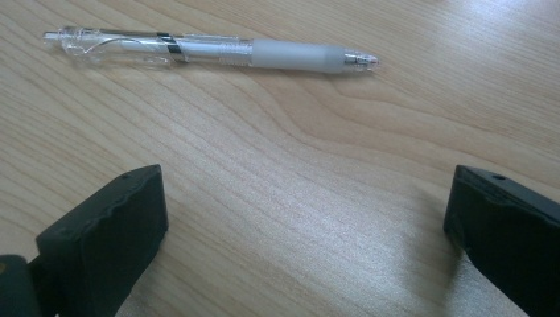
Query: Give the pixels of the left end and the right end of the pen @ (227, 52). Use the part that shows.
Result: (44, 43) and (378, 61)
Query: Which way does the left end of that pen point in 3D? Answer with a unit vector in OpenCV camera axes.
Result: (-0.99, -0.08, 0.06)
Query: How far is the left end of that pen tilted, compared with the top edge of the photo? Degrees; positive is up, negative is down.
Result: 3
